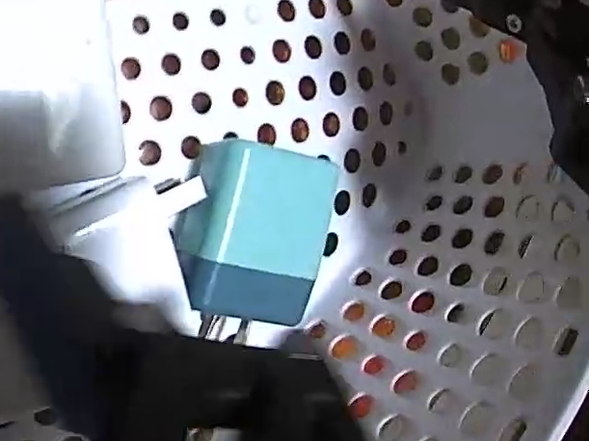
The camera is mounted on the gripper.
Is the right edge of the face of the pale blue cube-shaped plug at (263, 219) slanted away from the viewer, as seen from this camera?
yes
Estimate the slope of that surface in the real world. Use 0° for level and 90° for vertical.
1°
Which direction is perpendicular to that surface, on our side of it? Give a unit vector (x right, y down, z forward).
(0.50, 0.05, -0.86)
